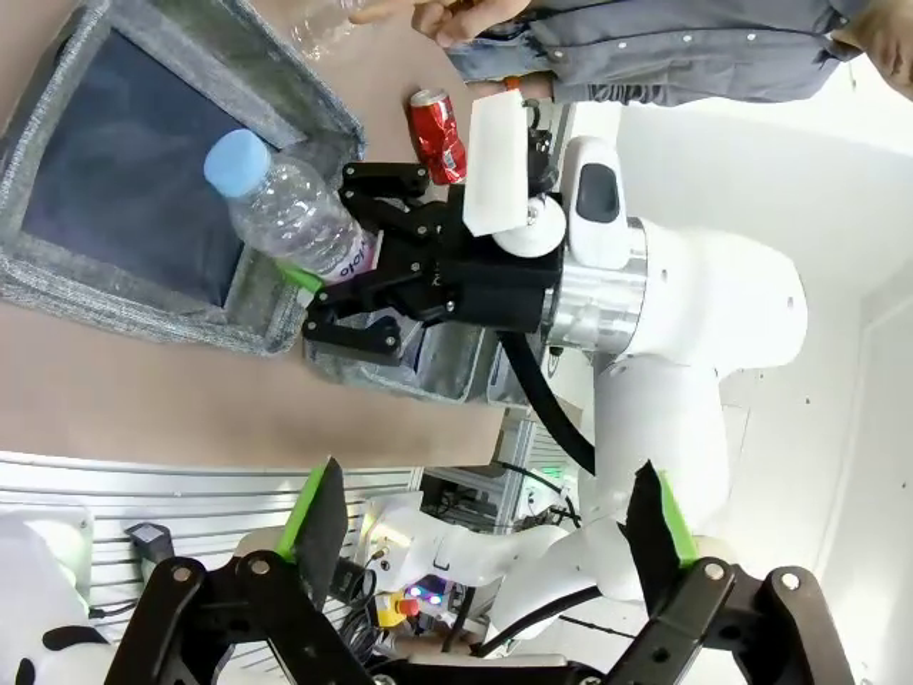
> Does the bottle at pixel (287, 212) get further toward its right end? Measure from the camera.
yes
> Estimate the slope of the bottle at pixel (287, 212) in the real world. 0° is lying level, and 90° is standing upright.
4°
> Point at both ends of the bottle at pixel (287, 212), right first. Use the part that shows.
(364, 276) and (212, 148)
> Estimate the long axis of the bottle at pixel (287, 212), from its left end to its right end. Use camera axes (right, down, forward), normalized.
(0.41, 0.36, 0.84)
